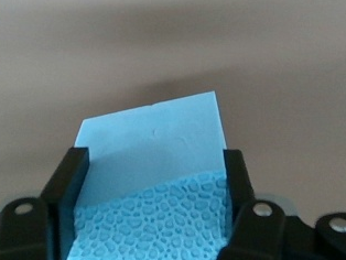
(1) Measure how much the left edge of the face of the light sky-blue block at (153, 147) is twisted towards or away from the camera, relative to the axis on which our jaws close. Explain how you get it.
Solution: Normal (right, down, forward): (-0.08, -0.76, -0.65)
Line between the fingertips: (1.00, -0.02, -0.03)
Result: Away by 3°
